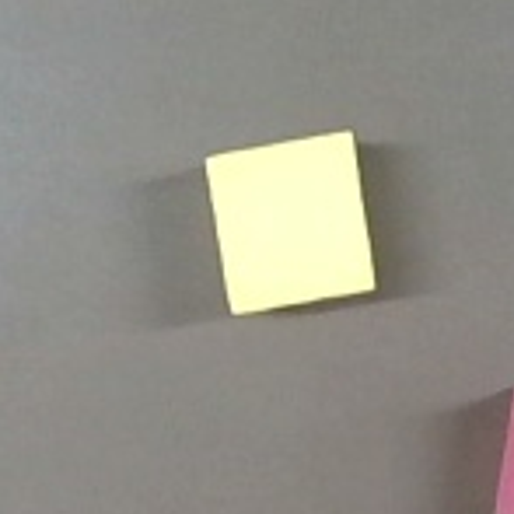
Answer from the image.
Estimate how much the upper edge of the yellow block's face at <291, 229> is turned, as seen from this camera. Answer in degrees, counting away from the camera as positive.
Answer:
0
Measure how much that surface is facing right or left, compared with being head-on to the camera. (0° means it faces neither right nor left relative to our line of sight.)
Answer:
2° right.
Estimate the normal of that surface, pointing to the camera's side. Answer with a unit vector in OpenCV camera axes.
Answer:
x=0.01, y=0.03, z=-1.00
